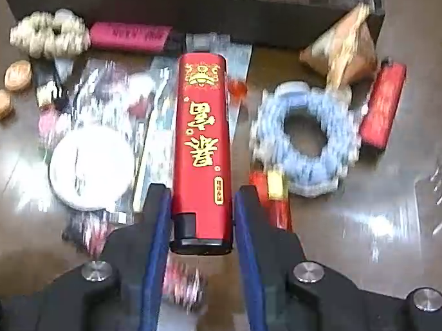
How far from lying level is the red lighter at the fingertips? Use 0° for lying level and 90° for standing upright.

7 degrees

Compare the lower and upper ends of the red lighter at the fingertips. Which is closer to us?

lower

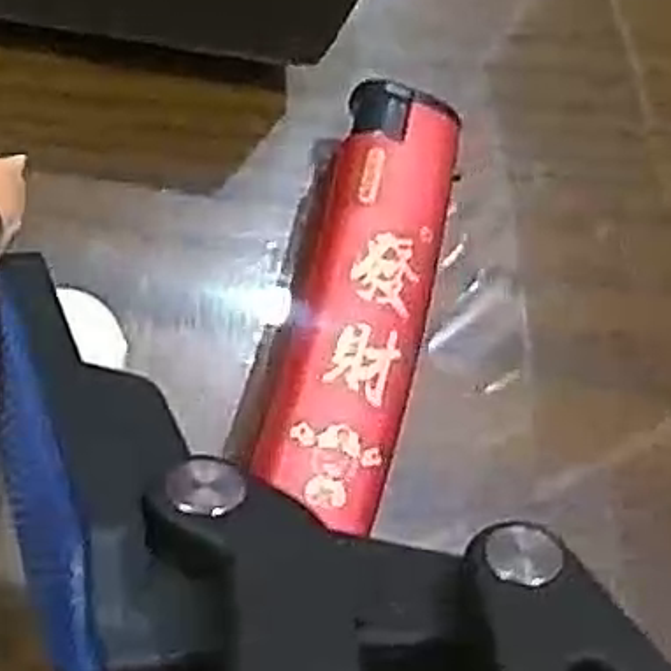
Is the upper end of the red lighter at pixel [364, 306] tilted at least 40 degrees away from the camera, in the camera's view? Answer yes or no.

no

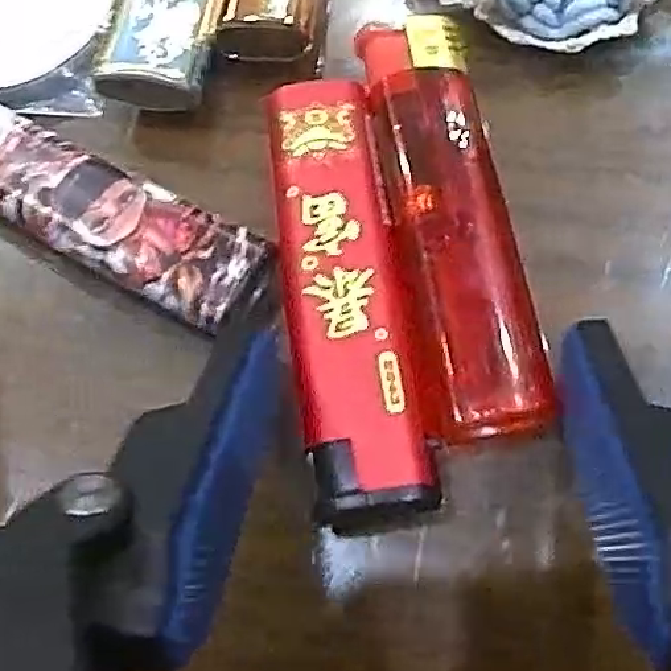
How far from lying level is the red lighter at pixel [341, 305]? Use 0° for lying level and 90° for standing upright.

2 degrees

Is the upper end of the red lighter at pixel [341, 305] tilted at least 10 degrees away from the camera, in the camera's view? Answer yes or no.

yes

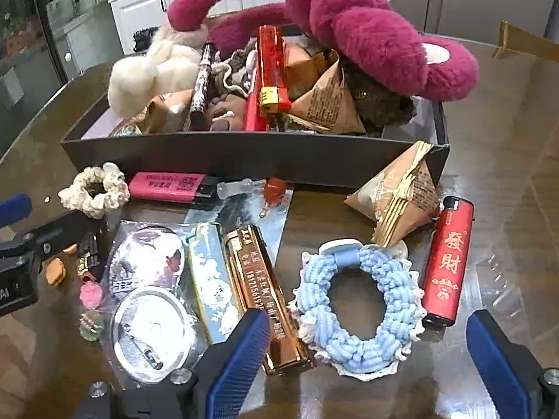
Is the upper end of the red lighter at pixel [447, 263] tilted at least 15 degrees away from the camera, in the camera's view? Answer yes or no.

yes

